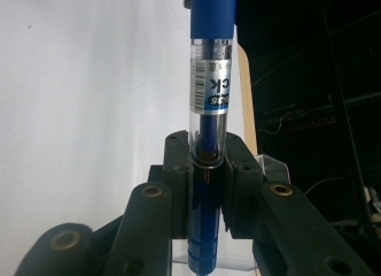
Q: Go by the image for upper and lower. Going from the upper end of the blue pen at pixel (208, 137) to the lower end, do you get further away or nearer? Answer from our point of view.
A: Further away
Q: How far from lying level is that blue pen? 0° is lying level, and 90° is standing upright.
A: 23°
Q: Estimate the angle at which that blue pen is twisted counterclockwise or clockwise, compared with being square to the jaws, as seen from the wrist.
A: 0°
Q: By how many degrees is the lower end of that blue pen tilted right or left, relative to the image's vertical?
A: 3° left
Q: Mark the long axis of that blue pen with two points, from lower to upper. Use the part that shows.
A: (202, 274) and (214, 0)
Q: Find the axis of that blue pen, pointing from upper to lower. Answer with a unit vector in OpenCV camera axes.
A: [-0.02, 0.96, 0.27]
